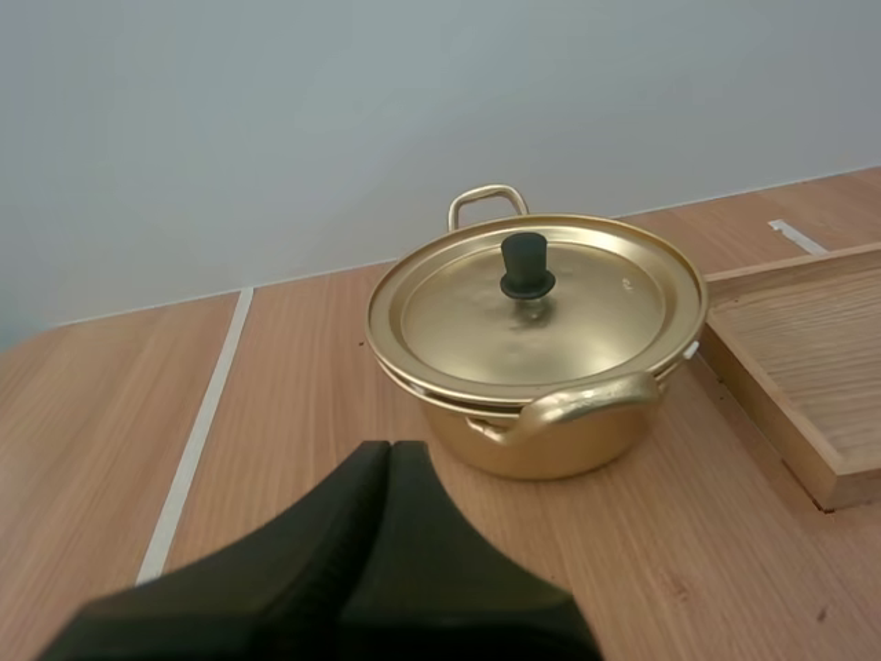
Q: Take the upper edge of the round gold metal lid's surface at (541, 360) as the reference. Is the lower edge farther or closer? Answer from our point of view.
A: closer
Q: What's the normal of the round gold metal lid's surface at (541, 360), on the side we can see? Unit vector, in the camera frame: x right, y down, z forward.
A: [-0.17, -0.81, -0.56]
